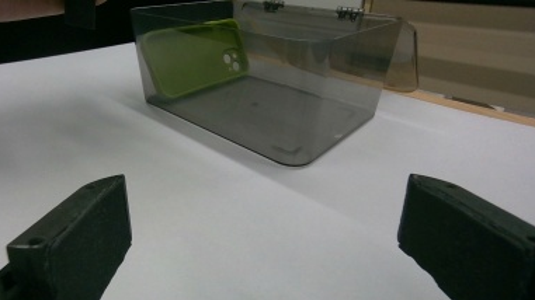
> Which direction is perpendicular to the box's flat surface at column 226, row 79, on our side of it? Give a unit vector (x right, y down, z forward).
(-0.62, 0.37, -0.69)
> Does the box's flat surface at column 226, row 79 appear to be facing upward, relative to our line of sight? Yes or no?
No
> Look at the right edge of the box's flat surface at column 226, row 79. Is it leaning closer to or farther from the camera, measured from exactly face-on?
Closer to the camera
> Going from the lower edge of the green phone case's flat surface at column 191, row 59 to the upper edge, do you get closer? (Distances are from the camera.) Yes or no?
Yes
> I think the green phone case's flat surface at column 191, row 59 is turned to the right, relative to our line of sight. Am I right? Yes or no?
No
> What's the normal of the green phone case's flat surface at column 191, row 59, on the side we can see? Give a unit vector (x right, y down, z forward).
(-0.63, 0.37, -0.68)
